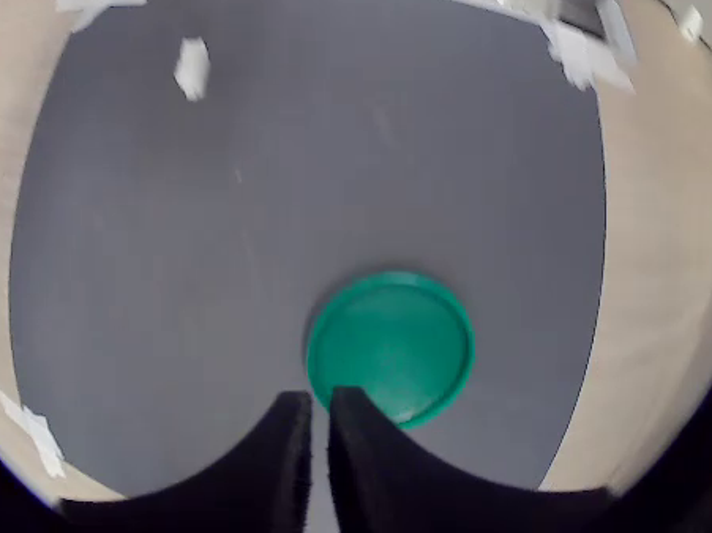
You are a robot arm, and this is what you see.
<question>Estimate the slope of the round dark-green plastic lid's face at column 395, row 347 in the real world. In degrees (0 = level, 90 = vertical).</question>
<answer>2°</answer>
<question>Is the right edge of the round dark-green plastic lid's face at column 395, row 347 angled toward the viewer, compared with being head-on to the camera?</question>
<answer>Nope</answer>
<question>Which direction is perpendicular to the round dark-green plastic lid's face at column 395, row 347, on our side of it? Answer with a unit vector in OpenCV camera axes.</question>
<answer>[0.08, -0.07, -0.99]</answer>
